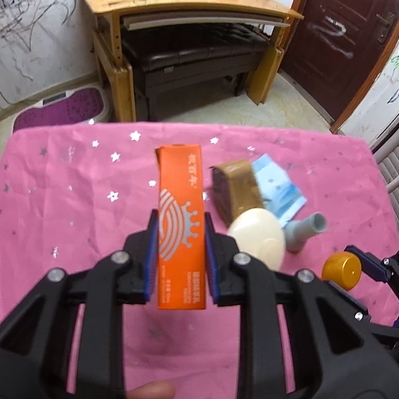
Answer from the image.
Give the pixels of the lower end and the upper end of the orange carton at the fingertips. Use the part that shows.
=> [182, 309] and [179, 144]
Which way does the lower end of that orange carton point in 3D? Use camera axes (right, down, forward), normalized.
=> [0.05, 0.96, -0.28]
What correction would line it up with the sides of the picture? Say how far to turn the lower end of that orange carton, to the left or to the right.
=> turn it to the left by 1 deg
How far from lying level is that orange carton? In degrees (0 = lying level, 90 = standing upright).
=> 7 deg
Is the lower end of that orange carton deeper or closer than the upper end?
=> closer
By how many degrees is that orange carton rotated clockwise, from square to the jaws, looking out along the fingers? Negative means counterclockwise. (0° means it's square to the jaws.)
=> -1
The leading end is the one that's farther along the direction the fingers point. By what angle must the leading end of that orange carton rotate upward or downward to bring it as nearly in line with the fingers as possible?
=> turn it downward by 50 deg
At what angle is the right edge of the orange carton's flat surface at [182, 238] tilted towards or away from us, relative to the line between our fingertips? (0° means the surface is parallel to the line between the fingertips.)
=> towards us by 2 deg
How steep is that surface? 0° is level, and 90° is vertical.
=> 9 deg
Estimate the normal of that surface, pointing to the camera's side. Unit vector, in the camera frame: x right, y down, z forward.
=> [0.07, -0.28, -0.96]
